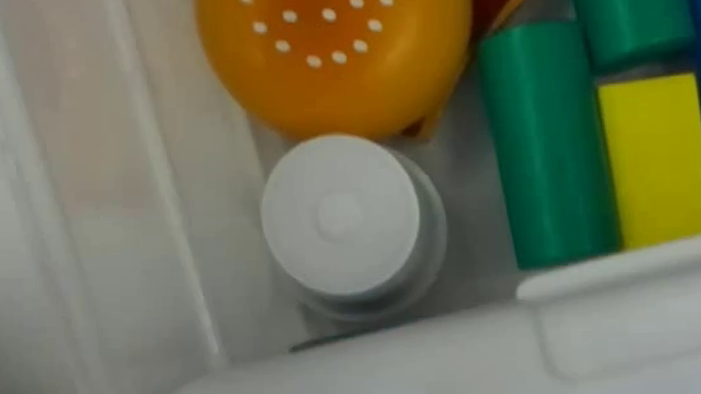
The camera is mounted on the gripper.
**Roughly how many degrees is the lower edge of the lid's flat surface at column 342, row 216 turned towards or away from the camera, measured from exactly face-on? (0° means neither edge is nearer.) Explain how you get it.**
Normal (right, down, forward): [-0.17, -0.11, -0.98]
Result: towards by 5 degrees

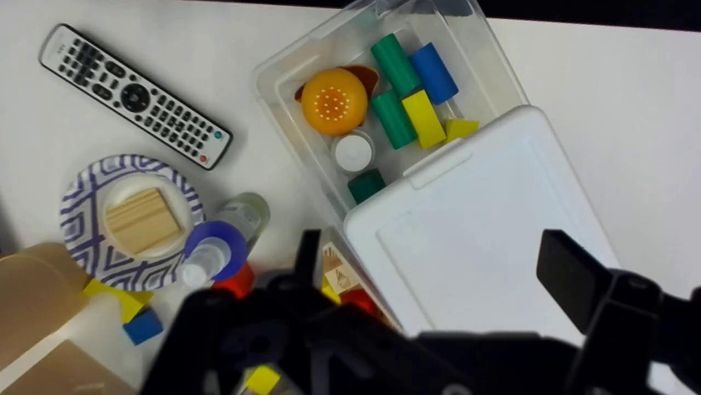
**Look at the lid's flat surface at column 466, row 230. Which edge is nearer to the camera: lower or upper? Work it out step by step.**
Normal (right, down, forward): [0.10, 0.14, -0.99]
Result: upper

